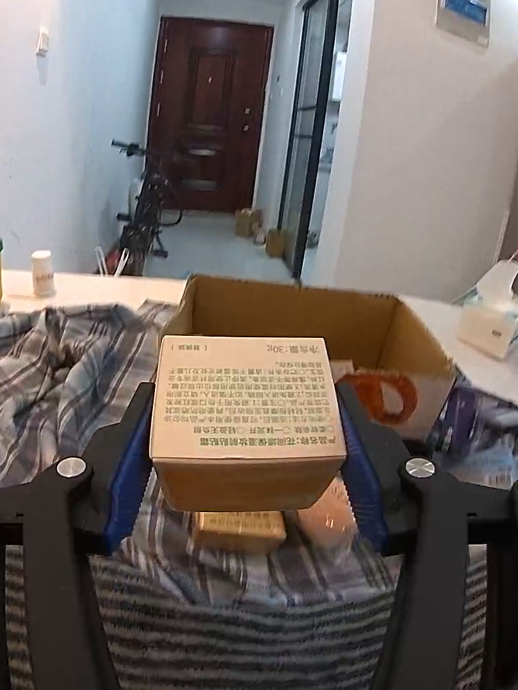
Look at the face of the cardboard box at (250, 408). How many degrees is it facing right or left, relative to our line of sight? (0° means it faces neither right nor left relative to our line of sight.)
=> 4° right.
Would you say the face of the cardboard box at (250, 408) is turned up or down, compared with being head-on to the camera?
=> Up.
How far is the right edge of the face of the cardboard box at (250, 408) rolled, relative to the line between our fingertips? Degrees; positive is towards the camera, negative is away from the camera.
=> -2
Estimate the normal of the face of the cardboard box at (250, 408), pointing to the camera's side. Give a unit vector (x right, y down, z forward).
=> [0.07, -0.64, -0.77]
